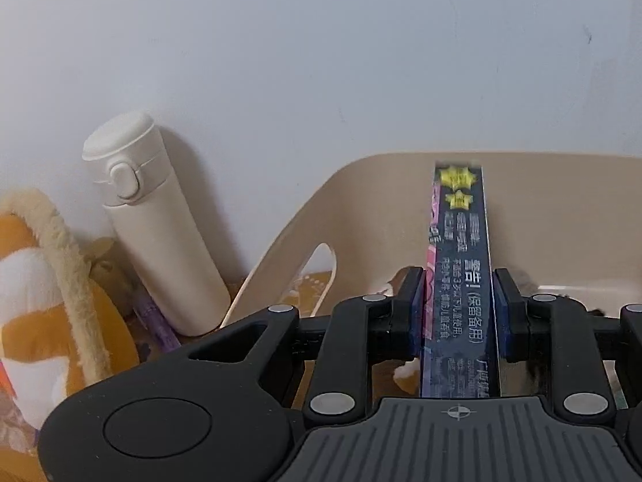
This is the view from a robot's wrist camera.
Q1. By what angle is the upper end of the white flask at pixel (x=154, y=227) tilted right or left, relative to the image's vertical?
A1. 25° left

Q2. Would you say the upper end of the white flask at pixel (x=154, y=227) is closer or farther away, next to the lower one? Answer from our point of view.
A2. closer

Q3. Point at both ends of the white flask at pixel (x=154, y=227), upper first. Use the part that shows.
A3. (x=111, y=119) and (x=210, y=330)

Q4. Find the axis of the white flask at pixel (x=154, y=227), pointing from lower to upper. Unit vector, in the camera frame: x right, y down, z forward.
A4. [-0.23, -0.78, -0.59]

